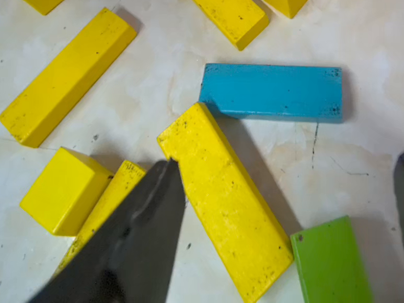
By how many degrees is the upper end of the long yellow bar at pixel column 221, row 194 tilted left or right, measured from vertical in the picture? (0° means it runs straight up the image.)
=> Left by 28°
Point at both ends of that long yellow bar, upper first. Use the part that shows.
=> column 179, row 115 and column 271, row 286
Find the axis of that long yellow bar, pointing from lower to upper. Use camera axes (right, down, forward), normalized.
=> (-0.54, -0.82, 0.20)
